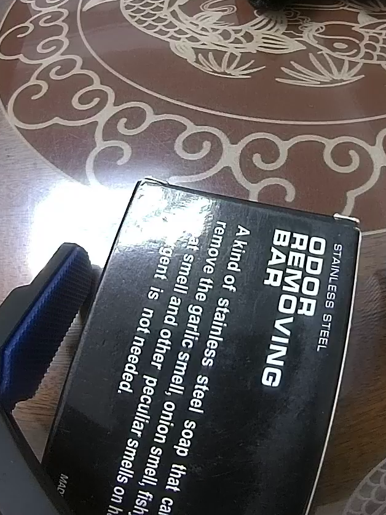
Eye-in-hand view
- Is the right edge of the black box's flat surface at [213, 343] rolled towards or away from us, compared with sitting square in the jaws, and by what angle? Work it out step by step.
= Normal (right, down, forward): x=-0.07, y=-0.35, z=-0.93
Line between the fingertips: x=0.99, y=0.02, z=-0.10
Result: 1° away
